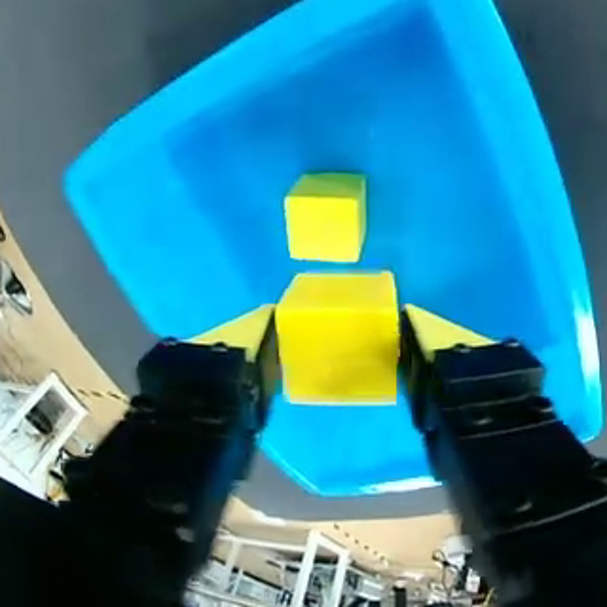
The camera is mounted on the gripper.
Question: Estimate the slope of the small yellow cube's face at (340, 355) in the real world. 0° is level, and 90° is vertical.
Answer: 16 degrees.

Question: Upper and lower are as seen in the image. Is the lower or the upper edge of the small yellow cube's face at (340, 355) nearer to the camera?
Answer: The upper edge.

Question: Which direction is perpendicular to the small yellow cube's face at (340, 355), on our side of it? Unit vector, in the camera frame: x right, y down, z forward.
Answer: (-0.15, 0.38, -0.91)

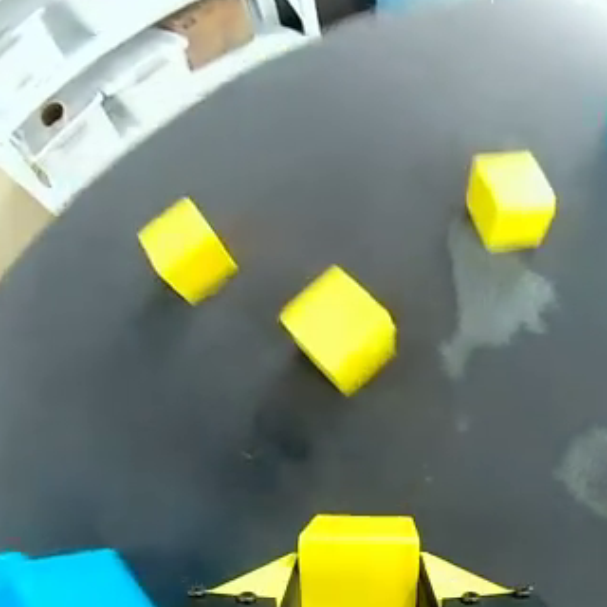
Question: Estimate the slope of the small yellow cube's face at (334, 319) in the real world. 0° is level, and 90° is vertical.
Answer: 3 degrees.

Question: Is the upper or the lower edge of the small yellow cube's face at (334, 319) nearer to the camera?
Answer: The lower edge.

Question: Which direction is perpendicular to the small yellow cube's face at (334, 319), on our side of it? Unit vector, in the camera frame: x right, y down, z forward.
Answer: (-0.13, -0.41, -0.90)

